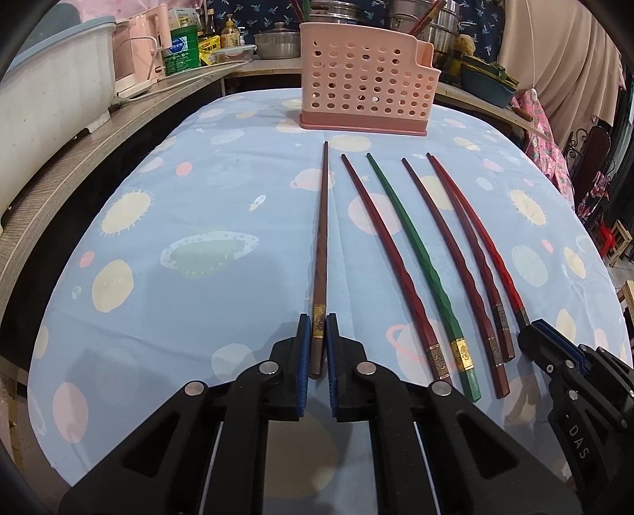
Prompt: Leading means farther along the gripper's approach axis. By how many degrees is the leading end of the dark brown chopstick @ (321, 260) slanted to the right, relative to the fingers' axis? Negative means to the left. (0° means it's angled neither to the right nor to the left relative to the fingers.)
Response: 3

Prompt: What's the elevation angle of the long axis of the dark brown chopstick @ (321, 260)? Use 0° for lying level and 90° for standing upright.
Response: 1 deg

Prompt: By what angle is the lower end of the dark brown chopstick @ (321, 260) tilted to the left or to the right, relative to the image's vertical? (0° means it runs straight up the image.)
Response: left by 2 deg

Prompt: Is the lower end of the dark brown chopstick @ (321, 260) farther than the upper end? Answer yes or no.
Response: no

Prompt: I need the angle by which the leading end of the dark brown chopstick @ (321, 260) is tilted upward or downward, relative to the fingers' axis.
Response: up by 36 deg

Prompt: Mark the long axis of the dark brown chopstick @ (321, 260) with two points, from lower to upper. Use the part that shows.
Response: (315, 378) and (325, 141)

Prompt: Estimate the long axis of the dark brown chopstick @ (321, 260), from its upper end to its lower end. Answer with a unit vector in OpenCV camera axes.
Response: x=-0.04, y=0.78, z=-0.62

